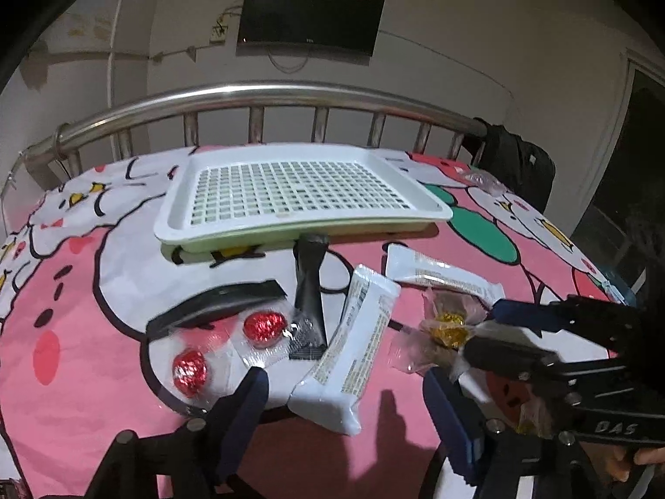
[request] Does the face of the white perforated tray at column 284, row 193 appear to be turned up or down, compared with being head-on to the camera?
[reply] Up
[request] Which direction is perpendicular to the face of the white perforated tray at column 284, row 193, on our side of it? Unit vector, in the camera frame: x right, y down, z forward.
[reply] [0.14, -0.80, -0.59]
